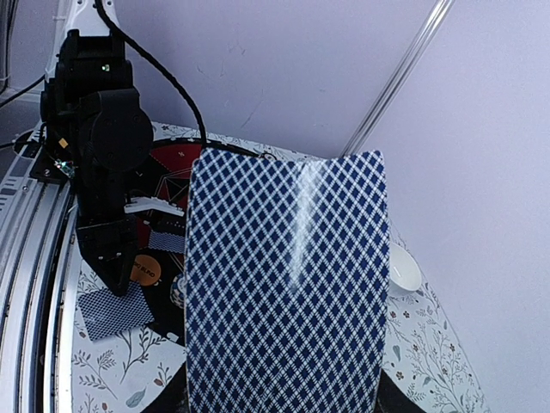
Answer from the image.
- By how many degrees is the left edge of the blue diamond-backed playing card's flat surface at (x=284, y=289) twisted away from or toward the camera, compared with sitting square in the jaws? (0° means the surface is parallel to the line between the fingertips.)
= 1 degree toward the camera
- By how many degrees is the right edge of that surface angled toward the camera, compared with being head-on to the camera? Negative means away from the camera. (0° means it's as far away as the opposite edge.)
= -2
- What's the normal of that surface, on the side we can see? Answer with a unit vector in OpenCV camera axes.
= (0.00, -0.38, -0.92)
